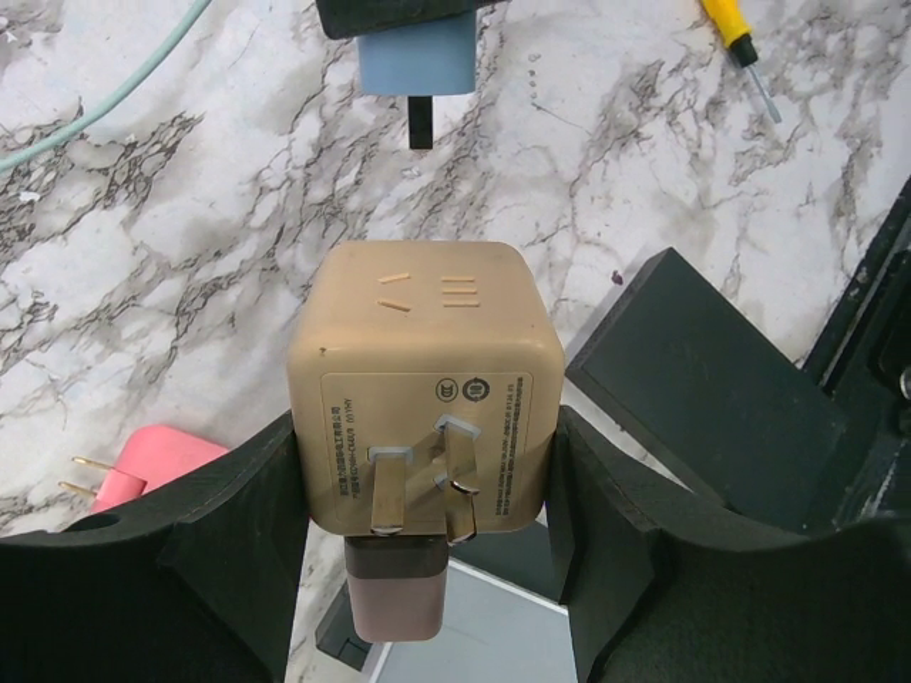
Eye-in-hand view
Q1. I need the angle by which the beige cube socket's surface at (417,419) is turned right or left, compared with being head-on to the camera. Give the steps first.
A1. Normal (right, down, forward): [0.07, 0.47, -0.88]
Result: 1° right

